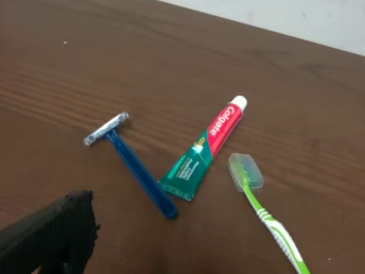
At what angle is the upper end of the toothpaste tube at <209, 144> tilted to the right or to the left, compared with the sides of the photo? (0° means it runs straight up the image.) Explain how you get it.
Ends: upper <243, 97>; lower <172, 195>
Result: to the right by 36 degrees
